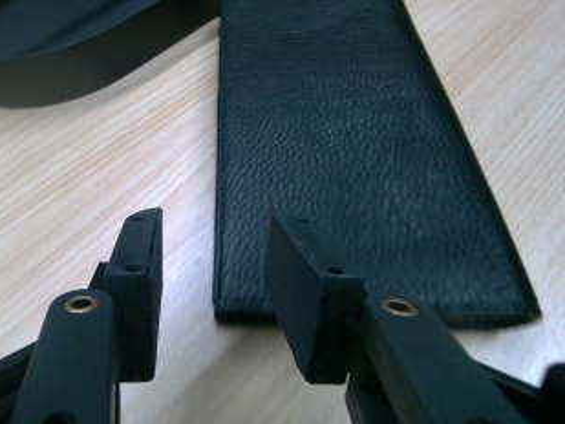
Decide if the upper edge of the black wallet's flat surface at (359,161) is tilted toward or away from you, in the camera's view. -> Away from me
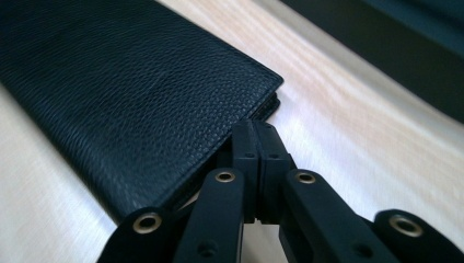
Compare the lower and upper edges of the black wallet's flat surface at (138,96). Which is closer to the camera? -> The lower edge
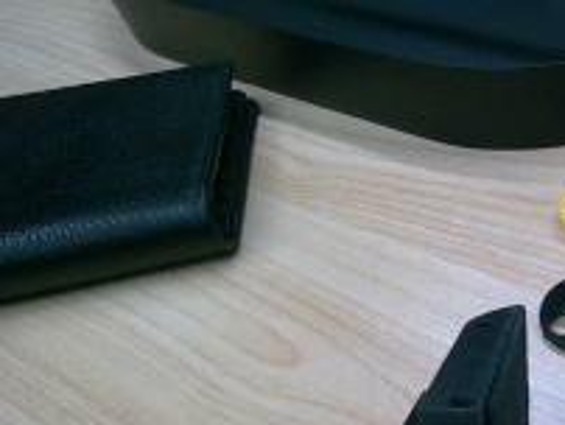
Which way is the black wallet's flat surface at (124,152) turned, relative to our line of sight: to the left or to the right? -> To the left
